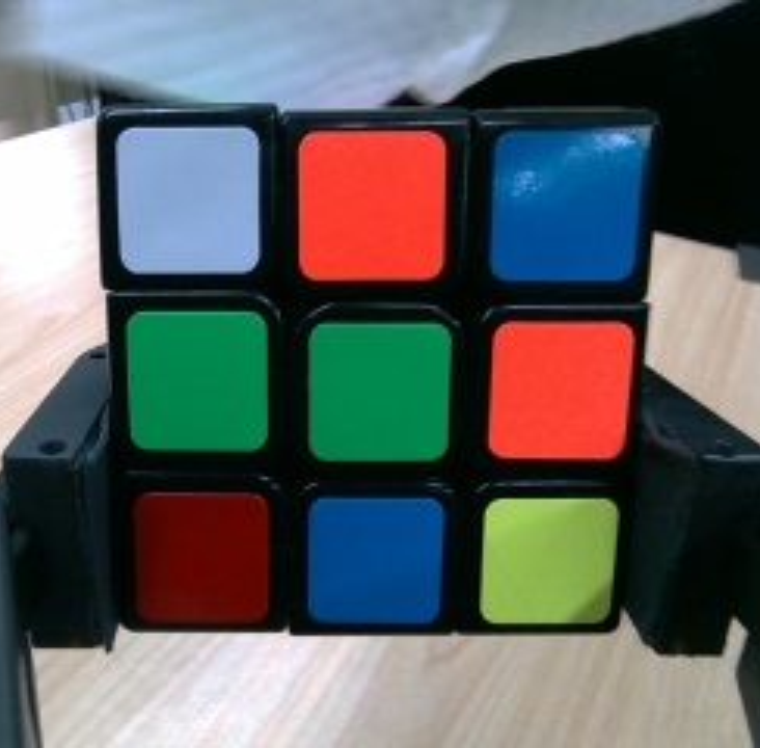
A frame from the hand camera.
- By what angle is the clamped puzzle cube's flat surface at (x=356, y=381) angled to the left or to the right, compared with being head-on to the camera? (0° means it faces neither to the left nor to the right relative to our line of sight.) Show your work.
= Normal (right, down, forward): [0.10, 0.18, -0.98]
Result: 4 deg to the right.
